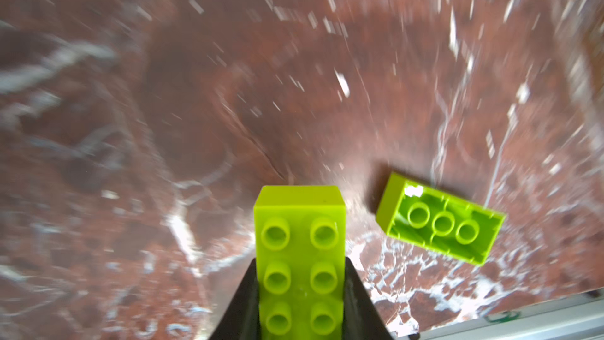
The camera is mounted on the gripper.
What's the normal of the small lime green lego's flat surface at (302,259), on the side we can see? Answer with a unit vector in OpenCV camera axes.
(0.04, 0.27, -0.96)
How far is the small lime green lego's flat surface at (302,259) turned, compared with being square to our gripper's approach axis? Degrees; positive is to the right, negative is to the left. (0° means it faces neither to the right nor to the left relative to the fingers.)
2
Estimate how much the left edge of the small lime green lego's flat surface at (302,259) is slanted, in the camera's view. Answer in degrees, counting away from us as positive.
-3
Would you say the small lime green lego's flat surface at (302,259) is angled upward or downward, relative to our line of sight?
Downward.
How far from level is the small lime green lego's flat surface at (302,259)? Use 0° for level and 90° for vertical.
2°.
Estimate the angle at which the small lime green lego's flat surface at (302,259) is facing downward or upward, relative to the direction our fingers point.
16° upward.
